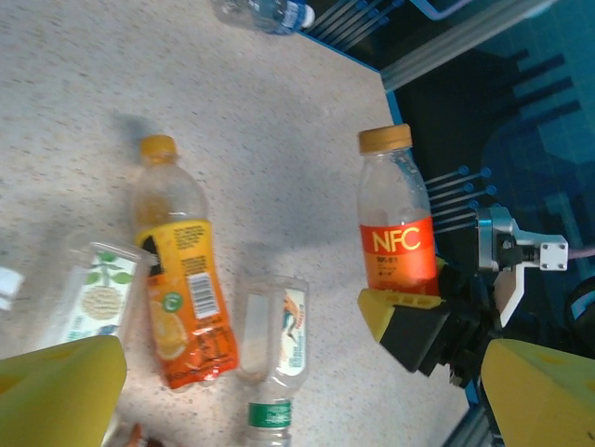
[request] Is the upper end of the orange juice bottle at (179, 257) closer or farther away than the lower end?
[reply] farther away
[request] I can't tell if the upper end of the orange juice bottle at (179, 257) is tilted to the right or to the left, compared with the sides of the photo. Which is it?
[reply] left
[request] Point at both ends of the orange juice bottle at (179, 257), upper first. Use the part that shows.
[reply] (155, 135) and (204, 382)
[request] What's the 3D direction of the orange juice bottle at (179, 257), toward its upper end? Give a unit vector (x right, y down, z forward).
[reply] x=-0.25, y=-0.95, z=0.19
